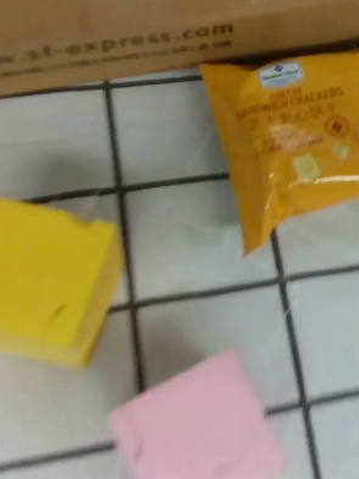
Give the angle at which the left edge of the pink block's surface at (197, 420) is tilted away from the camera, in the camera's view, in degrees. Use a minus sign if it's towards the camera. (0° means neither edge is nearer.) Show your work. Normal (right, down, forward): [0.00, -0.33, -0.94]
Result: -1
